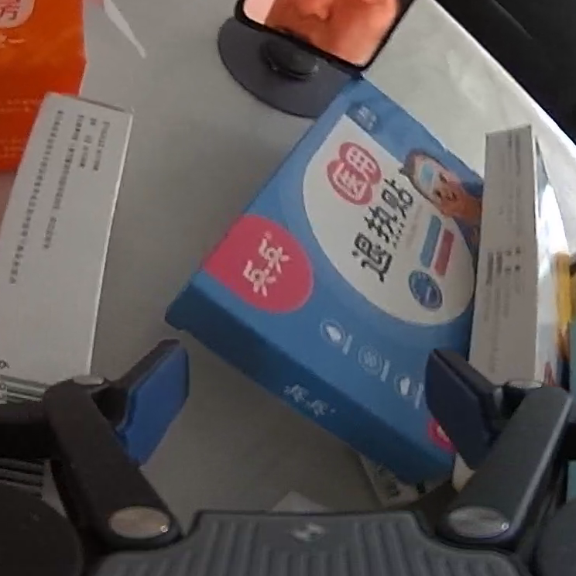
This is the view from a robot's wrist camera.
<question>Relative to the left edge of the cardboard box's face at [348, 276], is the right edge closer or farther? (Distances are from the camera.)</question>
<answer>farther</answer>
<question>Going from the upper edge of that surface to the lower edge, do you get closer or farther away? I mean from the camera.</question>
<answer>closer</answer>
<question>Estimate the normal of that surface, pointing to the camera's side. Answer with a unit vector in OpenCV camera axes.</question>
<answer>[0.46, -0.47, -0.75]</answer>
